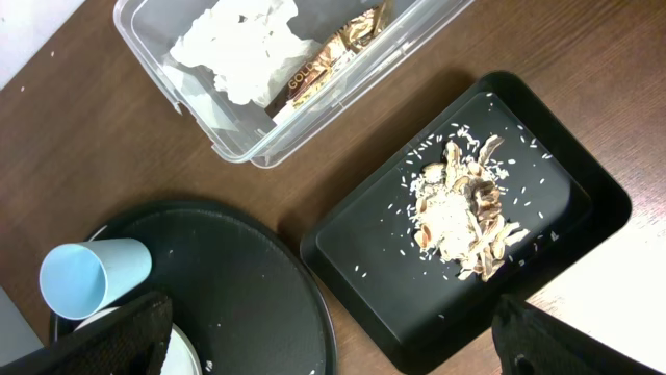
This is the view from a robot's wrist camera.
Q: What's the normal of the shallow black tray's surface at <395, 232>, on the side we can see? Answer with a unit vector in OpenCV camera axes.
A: (-0.15, 0.04, -0.99)
